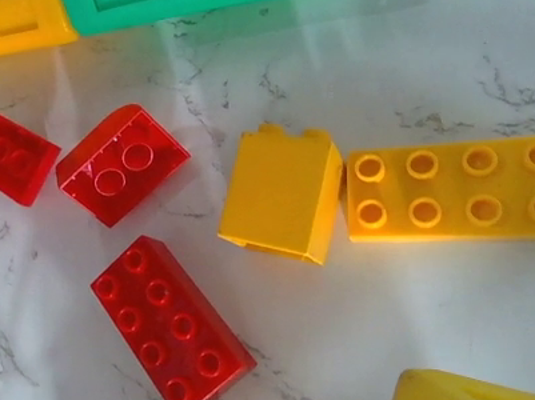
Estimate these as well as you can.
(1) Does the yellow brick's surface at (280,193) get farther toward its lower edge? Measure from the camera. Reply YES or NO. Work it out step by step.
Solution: Normal (right, down, forward): x=-0.26, y=-0.22, z=-0.94
Result: NO
